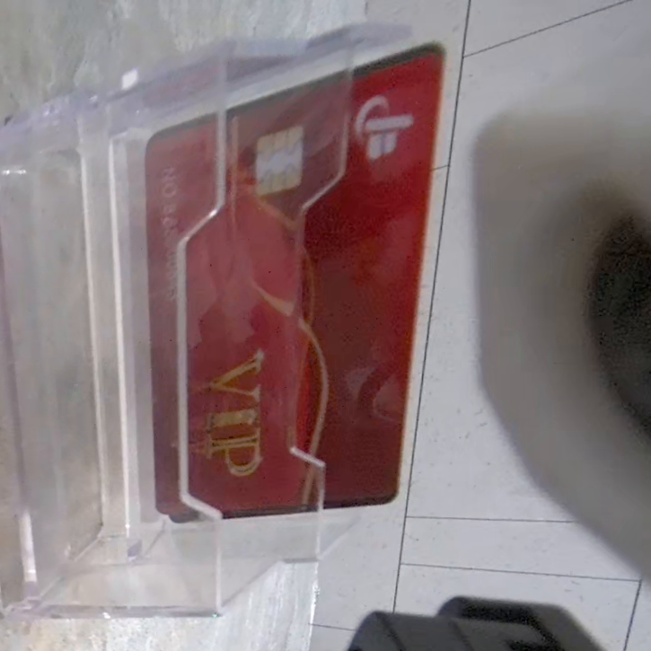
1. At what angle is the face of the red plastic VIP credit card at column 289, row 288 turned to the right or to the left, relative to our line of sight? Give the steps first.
Normal (right, down, forward): x=0.33, y=0.15, z=-0.93
Result: 17 degrees to the right
